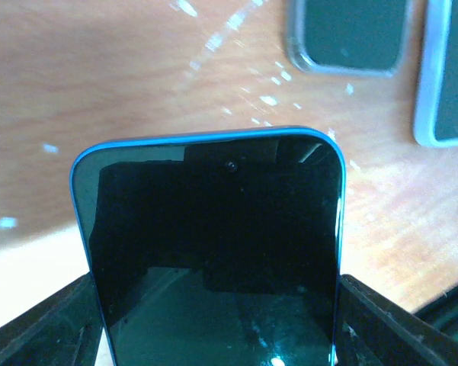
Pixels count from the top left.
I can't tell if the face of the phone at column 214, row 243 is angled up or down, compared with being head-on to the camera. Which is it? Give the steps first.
Normal (right, down, forward): x=-0.01, y=0.29, z=-0.96
Result: down
